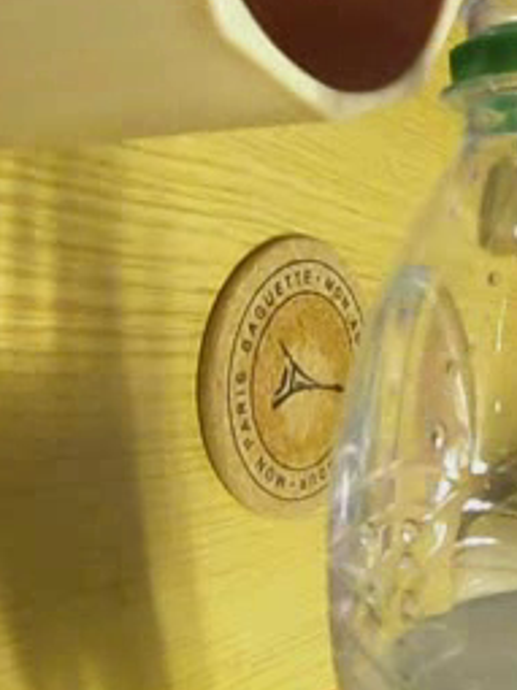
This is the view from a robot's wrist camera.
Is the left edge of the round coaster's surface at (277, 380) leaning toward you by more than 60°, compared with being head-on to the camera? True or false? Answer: false
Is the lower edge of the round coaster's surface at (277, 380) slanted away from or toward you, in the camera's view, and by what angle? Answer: 7° toward
